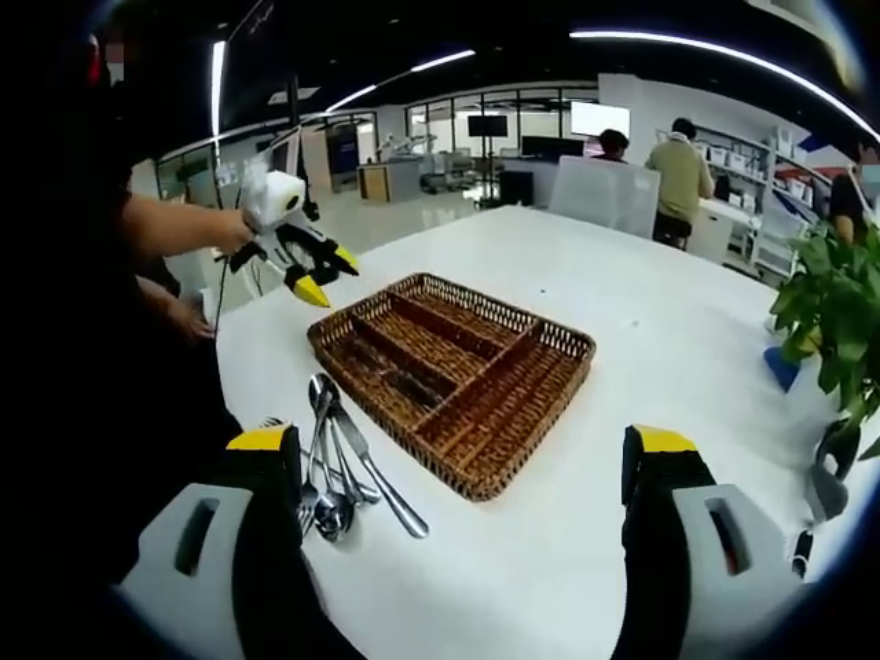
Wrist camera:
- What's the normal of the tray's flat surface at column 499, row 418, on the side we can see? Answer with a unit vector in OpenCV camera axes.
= (-0.08, -0.80, -0.60)
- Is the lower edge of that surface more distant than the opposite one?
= no
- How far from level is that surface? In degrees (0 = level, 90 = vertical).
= 0°
